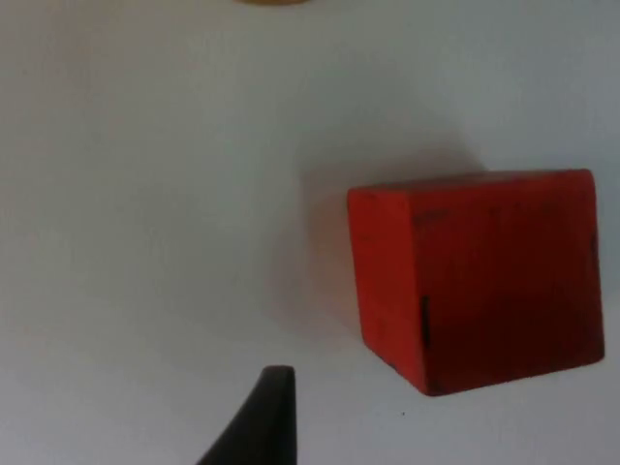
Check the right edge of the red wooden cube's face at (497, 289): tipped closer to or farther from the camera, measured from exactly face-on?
farther from the camera
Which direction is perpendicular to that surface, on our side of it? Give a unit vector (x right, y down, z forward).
[0.18, 0.06, -0.98]
